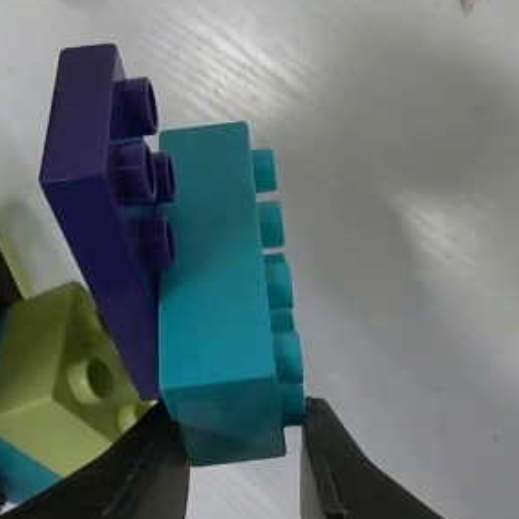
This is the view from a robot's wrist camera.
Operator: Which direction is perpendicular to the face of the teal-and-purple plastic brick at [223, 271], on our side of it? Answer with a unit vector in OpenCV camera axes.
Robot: (-0.04, -0.65, -0.76)
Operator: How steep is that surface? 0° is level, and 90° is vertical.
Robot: 43 deg
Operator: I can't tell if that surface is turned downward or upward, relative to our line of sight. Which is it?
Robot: upward
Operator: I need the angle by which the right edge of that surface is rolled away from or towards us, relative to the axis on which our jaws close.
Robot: towards us by 1 deg
